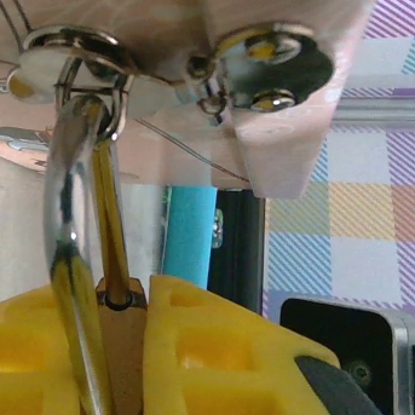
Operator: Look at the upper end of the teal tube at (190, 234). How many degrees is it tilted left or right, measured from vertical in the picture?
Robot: 6° right.
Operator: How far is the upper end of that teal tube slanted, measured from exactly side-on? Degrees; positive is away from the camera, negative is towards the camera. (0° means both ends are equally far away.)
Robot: 3
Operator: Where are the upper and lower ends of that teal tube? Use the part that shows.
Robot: (195, 185) and (184, 284)
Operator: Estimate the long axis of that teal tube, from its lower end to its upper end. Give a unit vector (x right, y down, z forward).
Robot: (0.11, -0.99, 0.11)
